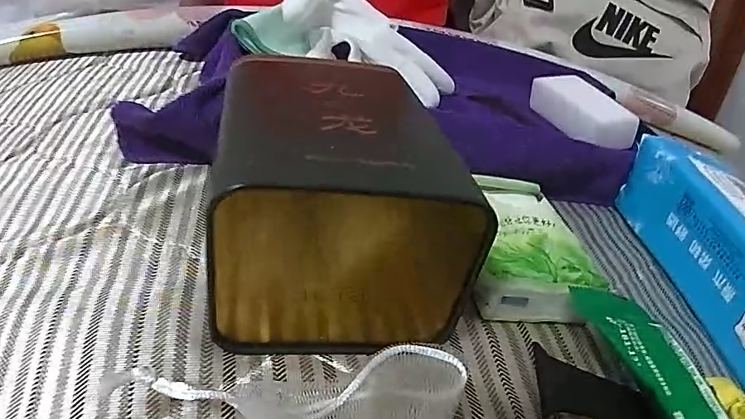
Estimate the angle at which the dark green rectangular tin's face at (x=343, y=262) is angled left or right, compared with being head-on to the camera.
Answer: 10° right
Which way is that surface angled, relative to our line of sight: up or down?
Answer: Down
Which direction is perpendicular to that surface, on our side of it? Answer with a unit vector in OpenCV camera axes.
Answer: [0.18, 0.56, -0.81]
